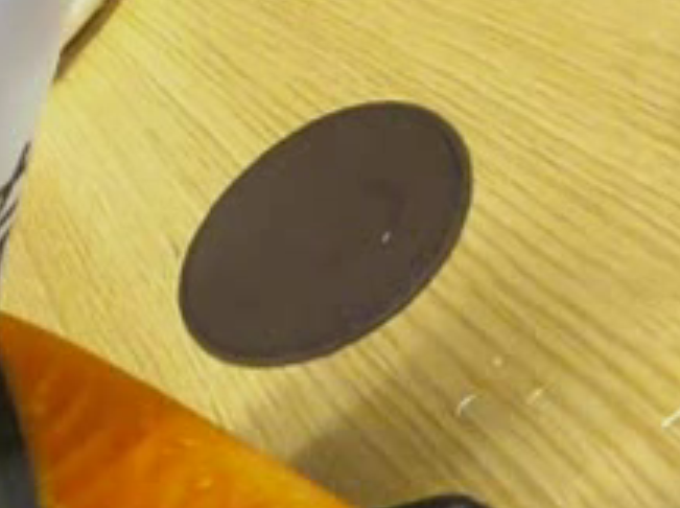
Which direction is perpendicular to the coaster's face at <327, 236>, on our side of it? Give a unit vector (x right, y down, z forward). [-0.50, -0.45, -0.74]
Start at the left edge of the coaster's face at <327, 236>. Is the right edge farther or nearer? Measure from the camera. Nearer
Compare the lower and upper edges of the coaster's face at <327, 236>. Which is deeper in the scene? Upper
